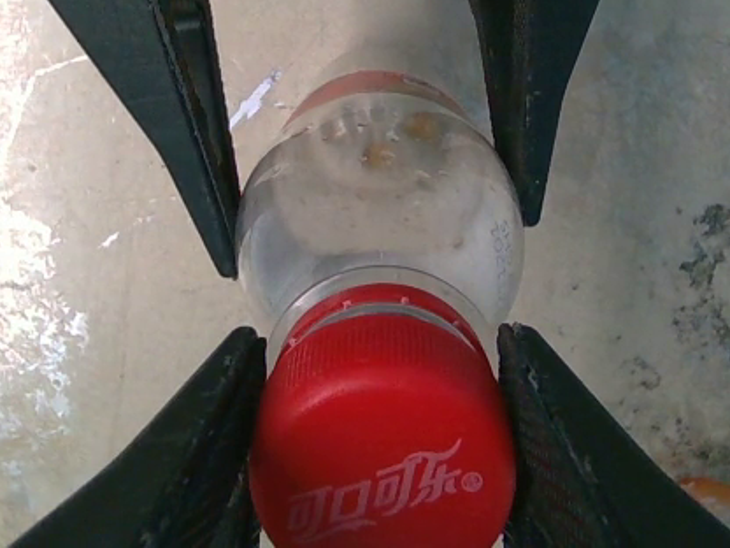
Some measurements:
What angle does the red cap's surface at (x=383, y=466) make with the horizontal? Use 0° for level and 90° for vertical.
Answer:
9°
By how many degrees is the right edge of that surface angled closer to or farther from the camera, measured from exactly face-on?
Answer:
2° farther
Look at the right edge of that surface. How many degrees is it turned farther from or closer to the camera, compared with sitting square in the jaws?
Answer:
2° farther
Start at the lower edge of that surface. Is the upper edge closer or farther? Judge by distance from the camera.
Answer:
closer
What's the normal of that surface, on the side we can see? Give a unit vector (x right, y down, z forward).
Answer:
[0.01, 0.43, -0.90]
